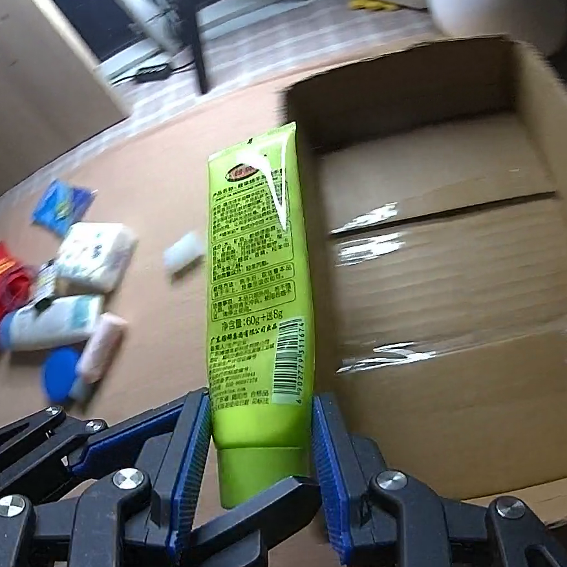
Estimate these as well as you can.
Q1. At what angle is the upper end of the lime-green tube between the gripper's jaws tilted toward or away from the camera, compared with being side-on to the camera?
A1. 25° away

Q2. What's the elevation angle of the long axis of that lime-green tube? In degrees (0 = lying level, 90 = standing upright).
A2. 2°

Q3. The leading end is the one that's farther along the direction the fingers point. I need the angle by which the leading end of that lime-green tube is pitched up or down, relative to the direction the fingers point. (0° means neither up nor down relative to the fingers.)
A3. 54° up

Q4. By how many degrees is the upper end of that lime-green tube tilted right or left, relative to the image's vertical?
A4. 1° left

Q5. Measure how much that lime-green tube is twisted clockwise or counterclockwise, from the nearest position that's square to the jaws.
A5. 2° counterclockwise

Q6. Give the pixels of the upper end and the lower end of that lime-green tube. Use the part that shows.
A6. (x=254, y=122) and (x=263, y=508)

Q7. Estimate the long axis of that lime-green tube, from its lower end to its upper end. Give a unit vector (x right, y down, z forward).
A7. (-0.05, -0.91, 0.40)

